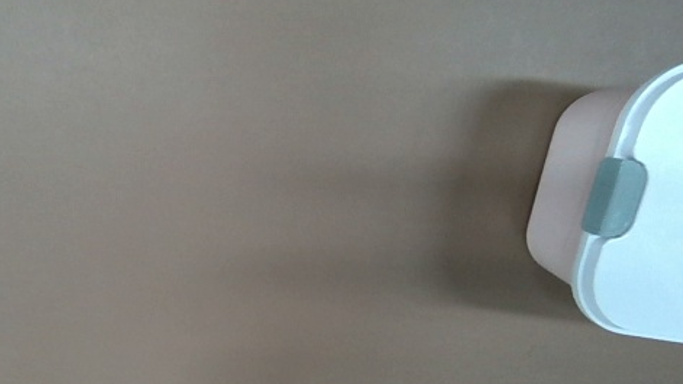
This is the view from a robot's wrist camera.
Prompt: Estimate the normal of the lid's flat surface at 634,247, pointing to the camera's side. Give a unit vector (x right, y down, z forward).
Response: (0.22, 0.17, -0.96)

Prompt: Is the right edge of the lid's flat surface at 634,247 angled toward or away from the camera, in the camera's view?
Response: away

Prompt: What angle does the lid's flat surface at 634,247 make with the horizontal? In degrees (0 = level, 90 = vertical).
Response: 1 degree

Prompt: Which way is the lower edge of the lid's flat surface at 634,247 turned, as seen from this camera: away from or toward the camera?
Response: away

